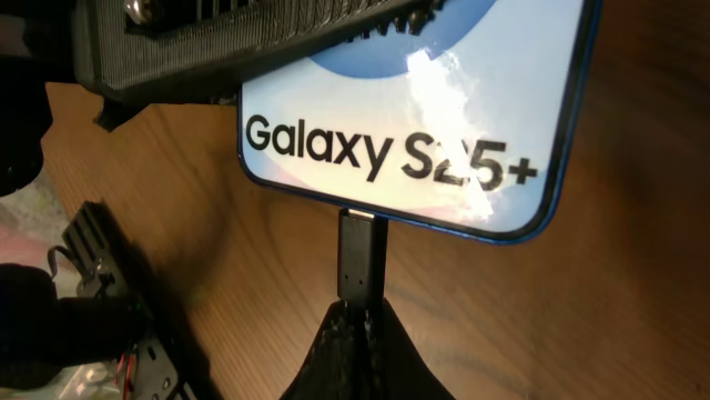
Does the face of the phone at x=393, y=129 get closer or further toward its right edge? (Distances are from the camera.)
Closer
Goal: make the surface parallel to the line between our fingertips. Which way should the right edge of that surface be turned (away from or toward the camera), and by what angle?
Turn it away from the camera by 26°
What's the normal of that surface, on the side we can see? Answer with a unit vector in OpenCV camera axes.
x=-0.43, y=0.19, z=-0.88
